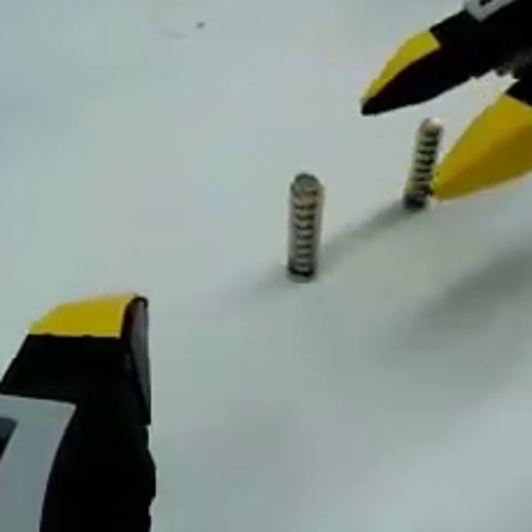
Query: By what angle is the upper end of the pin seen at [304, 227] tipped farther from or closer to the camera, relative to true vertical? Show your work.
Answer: Ends: upper [308, 175]; lower [302, 280]
Axis, lower to upper (right, down, forward): x=0.01, y=-0.70, z=-0.71
Up: x=-0.02, y=-0.68, z=-0.73
Result: 1 degree farther from the camera
